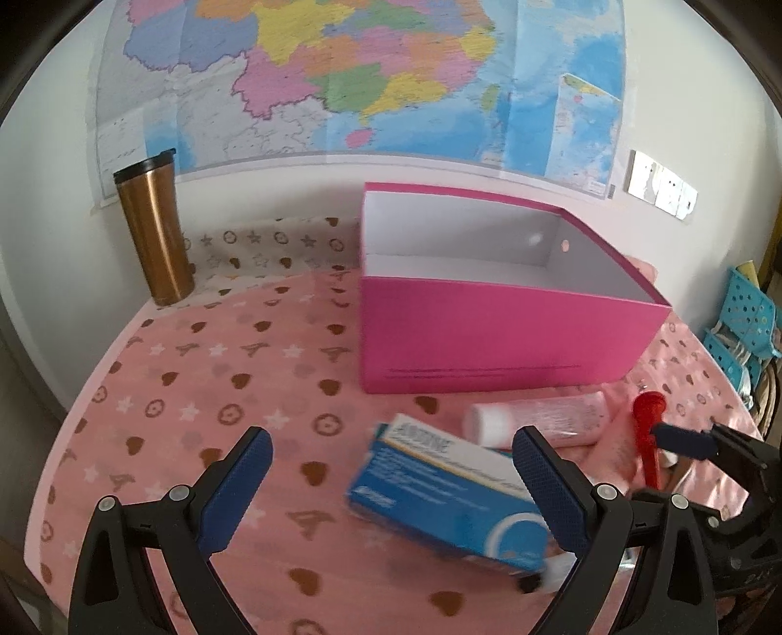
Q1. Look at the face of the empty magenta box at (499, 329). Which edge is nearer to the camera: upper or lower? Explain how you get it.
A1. Normal (right, down, forward): (0.07, 0.62, -0.78)
Result: upper

